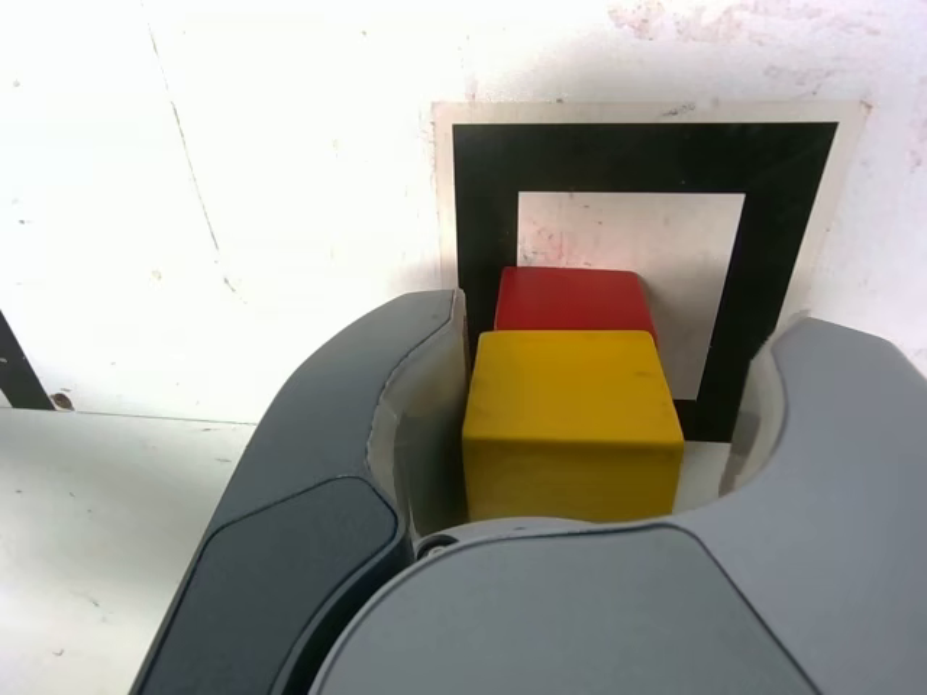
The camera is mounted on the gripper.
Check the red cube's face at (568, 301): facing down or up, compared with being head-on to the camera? up
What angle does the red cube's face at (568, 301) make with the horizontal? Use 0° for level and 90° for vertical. 86°
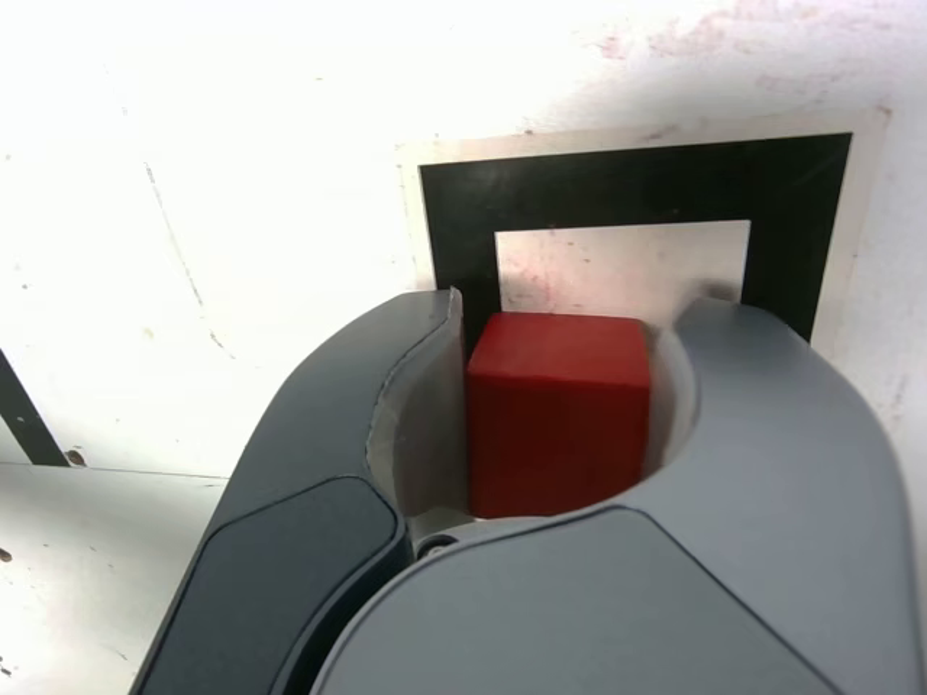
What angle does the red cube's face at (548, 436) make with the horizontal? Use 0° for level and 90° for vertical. 12°
